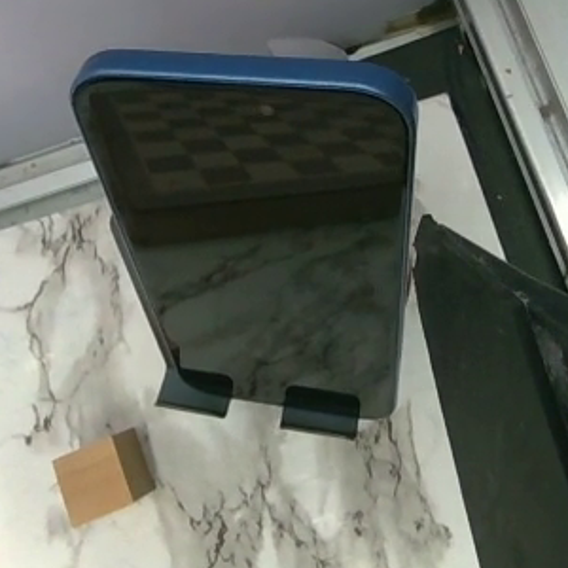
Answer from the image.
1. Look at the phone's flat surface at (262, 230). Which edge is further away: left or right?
Left.
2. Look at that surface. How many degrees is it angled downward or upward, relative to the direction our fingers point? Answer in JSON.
{"direction": "none", "degrees": 0}
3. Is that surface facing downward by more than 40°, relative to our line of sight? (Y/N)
Y
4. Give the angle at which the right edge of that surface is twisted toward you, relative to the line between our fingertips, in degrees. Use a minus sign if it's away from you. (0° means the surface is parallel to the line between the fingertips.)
10
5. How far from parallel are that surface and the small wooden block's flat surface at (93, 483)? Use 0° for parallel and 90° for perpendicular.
62°.
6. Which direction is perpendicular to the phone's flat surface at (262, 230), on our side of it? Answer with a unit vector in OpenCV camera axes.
x=-0.12, y=0.86, z=-0.50
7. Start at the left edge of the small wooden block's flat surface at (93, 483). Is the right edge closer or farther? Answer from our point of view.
Closer.
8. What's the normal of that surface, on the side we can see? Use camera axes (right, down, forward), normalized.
x=-0.12, y=-0.04, z=-0.99
